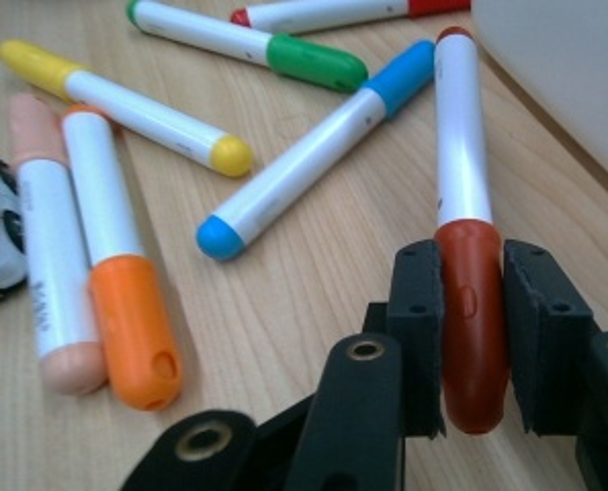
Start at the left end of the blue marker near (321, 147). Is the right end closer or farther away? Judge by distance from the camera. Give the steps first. Ends: right (436, 48); left (204, 250)
Axis, left to right (right, down, forward): x=0.67, y=-0.69, z=0.28
Result: farther away
